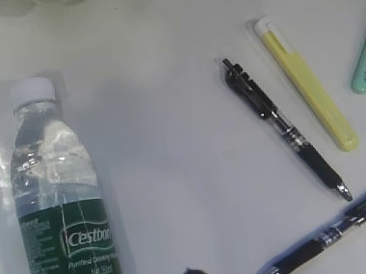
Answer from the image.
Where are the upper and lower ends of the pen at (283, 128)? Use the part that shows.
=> (221, 62) and (351, 200)
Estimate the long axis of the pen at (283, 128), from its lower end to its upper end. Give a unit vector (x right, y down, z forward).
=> (-0.66, -0.75, -0.02)
